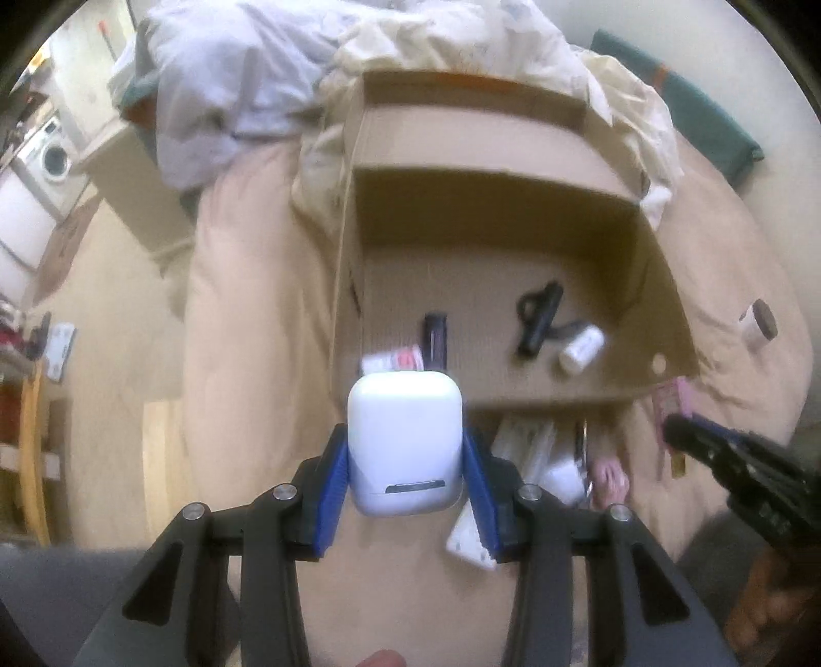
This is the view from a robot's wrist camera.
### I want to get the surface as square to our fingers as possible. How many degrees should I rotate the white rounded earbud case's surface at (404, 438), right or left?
Turn it left by 6 degrees.

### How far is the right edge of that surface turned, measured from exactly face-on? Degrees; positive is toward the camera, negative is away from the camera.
-6

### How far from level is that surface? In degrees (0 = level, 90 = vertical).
15 degrees.

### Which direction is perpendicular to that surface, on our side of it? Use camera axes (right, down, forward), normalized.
(0.12, -0.17, -0.98)

